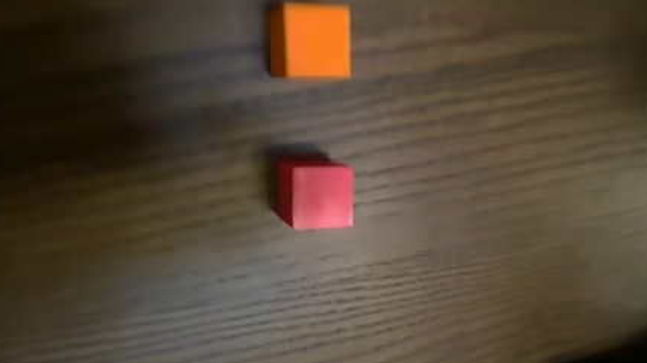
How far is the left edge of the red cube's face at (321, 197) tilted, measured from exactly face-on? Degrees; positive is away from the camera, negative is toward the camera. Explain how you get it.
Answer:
Normal (right, down, forward): (0.32, 0.15, -0.94)
Result: -19
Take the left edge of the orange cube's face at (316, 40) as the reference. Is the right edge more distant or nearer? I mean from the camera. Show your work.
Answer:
Normal (right, down, forward): (0.36, 0.10, -0.93)
Result: more distant
